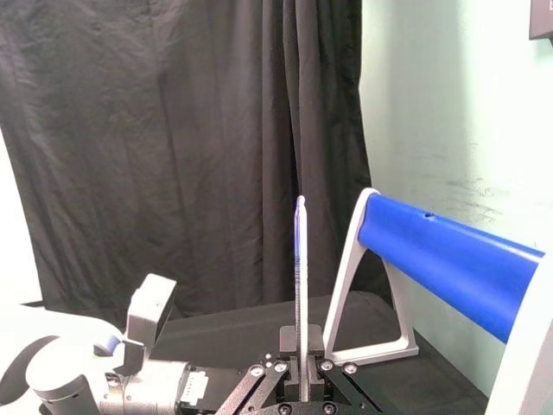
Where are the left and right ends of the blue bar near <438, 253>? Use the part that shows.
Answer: <362, 208> and <532, 309>
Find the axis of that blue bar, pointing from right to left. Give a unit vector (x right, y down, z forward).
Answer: [-0.17, -0.24, 0.95]
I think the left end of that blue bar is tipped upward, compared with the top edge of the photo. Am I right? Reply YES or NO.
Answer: YES
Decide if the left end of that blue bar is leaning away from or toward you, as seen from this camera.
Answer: Away from me
